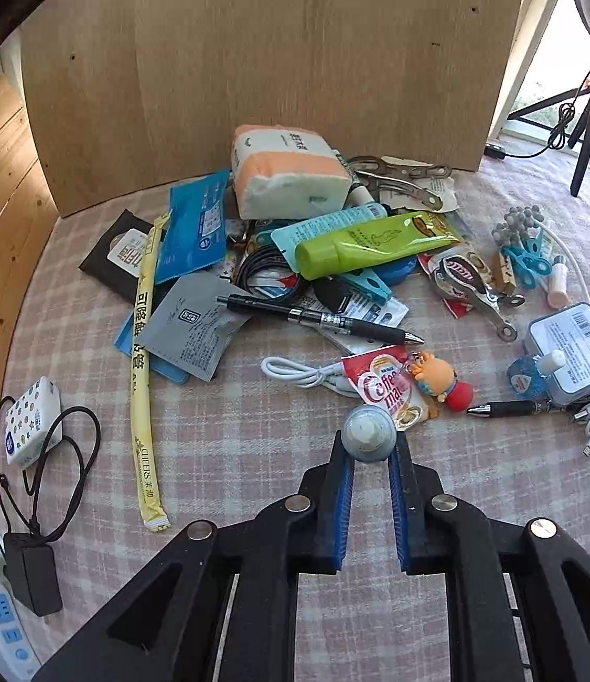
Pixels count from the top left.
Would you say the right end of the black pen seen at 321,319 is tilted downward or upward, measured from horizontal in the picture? Down.
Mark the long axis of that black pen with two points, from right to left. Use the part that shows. 424,343 and 218,297
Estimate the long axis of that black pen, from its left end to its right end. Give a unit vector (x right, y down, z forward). x=0.98, y=0.21, z=-0.01
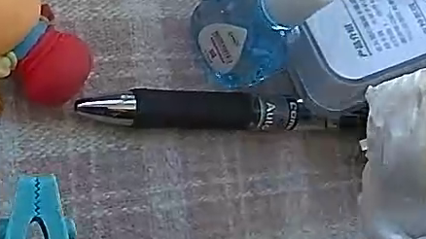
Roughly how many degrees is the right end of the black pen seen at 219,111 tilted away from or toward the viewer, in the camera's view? 30° away.
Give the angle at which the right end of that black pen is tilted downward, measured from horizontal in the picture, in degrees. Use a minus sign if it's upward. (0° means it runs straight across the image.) 2
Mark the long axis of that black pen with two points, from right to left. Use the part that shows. 363,117 and 74,106
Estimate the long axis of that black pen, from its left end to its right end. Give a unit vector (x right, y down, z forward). x=0.89, y=0.03, z=0.46
